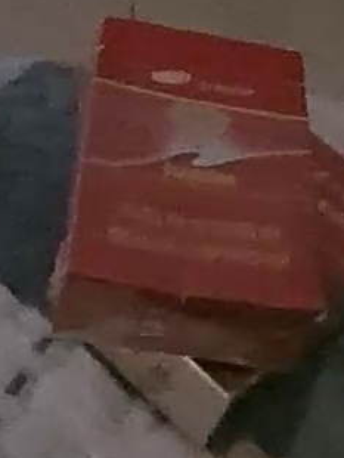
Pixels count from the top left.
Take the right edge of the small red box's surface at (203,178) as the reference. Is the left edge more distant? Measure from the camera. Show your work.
Normal (right, down, forward): (0.21, -0.62, -0.76)
Result: No

